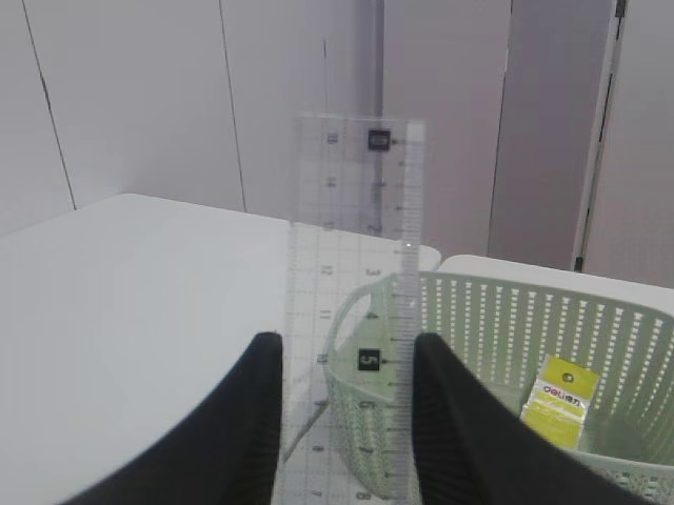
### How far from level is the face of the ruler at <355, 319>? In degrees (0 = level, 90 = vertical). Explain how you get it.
Normal (right, down, forward): (-0.02, 0.05, -1.00)
Up: (-0.05, -0.90, -0.43)
Result: 67 deg

